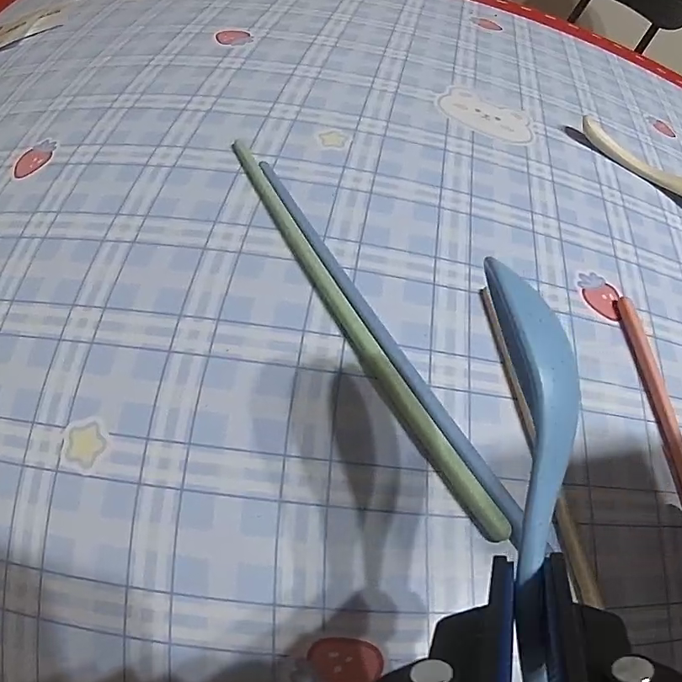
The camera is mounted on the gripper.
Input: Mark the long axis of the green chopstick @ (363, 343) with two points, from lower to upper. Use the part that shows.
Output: (504, 541) and (235, 141)
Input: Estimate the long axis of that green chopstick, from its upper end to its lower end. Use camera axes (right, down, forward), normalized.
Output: [0.51, 0.76, -0.40]
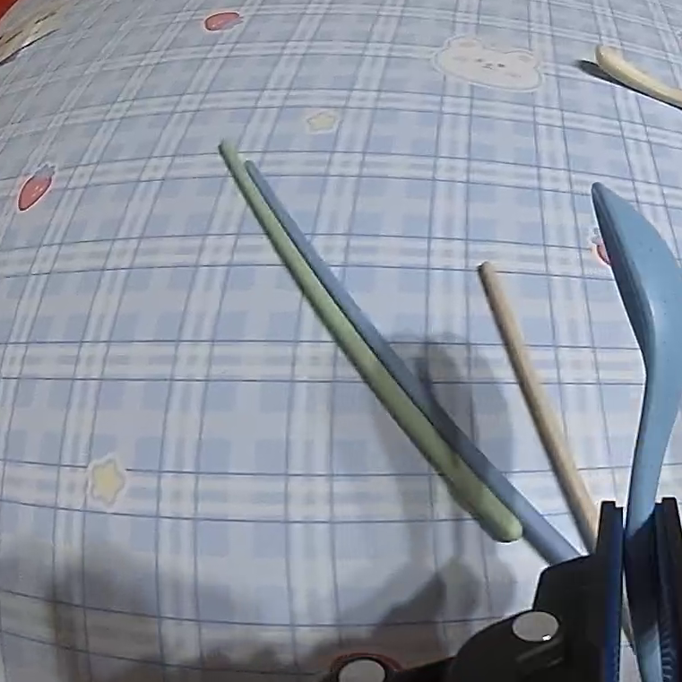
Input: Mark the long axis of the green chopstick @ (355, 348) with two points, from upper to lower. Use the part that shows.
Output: (221, 141) and (516, 541)
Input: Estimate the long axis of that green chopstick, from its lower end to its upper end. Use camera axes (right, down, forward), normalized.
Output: [-0.55, -0.71, 0.45]
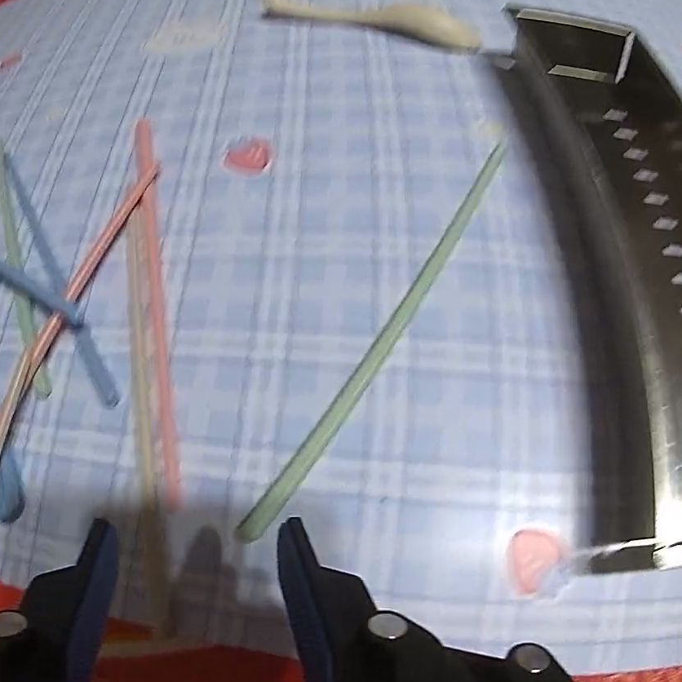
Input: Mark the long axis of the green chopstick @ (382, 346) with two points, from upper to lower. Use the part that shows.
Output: (504, 142) and (241, 541)
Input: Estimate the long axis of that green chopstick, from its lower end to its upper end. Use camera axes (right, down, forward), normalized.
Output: [0.55, -0.78, 0.31]
